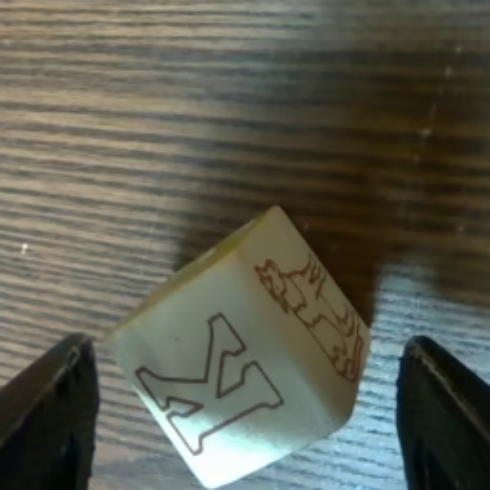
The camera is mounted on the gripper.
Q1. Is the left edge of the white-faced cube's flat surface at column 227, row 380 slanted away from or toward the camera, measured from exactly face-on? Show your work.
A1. Normal (right, down, forward): (-0.23, 0.22, -0.95)
Result: away

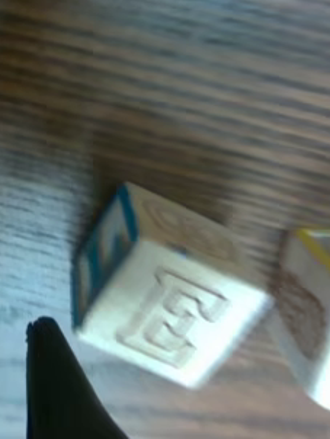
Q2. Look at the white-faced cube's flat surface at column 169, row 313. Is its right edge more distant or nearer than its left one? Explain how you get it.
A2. Normal (right, down, forward): (0.17, 0.37, -0.91)
Result: more distant

